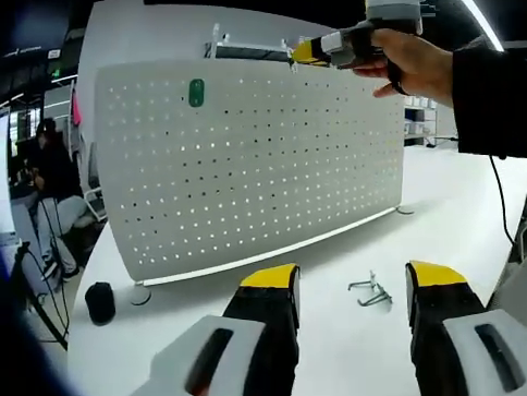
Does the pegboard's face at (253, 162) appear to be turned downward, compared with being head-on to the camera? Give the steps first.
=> Normal (right, down, forward): [0.35, 0.27, -0.90]
Result: yes
